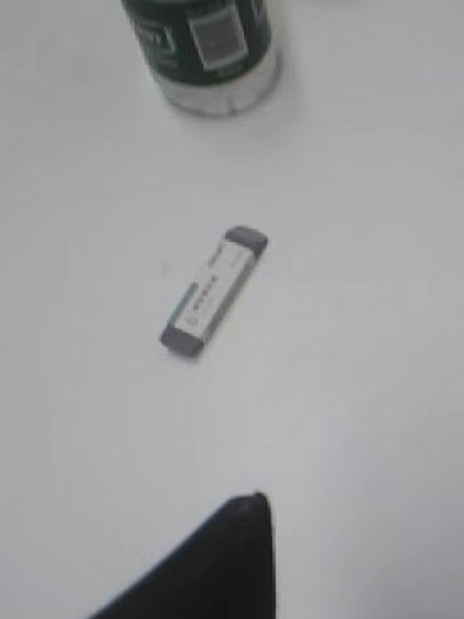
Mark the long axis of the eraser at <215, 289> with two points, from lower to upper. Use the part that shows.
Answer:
<175, 351> and <253, 227>
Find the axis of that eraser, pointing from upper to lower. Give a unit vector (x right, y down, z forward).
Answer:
x=-0.49, y=0.82, z=-0.30
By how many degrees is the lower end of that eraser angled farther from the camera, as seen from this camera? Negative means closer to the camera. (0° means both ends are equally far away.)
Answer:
-18
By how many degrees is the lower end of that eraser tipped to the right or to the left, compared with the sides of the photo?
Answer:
32° left
